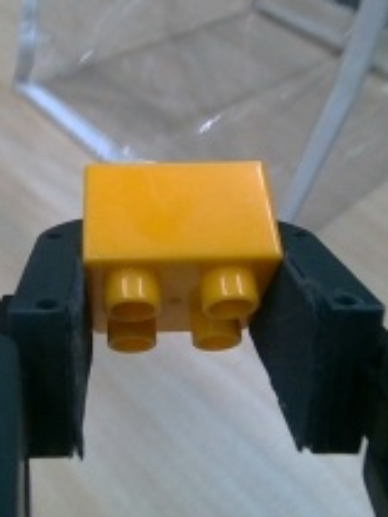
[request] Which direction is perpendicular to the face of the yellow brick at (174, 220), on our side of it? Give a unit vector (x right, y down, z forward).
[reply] x=0.11, y=-0.48, z=-0.87
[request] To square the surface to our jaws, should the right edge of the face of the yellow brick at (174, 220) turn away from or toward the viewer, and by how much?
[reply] 0°.
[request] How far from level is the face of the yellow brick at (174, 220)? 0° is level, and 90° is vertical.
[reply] 12°.
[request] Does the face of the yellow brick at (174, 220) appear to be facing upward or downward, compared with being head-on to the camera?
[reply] Upward.
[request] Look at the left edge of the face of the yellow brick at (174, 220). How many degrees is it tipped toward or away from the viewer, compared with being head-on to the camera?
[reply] Toward the viewer by 5°.
